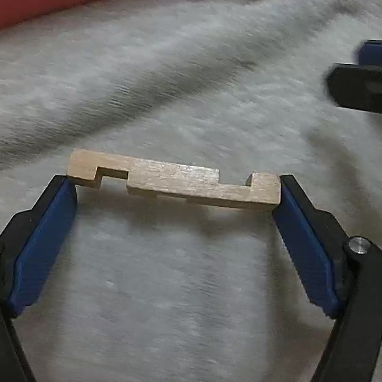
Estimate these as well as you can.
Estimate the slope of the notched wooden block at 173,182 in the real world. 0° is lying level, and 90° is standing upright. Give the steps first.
Ends: right 279,201; left 68,157
Axis, left to right (right, down, forward): x=0.98, y=0.20, z=0.01
Up: x=0.10, y=-0.28, z=-0.95
Result: 2 degrees
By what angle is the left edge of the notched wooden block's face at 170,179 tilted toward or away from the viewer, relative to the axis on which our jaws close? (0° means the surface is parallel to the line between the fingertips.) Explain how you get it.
Normal (right, down, forward): x=0.07, y=-0.26, z=-0.96
Line between the fingertips: x=1.00, y=-0.01, z=0.07
Result: 0 degrees
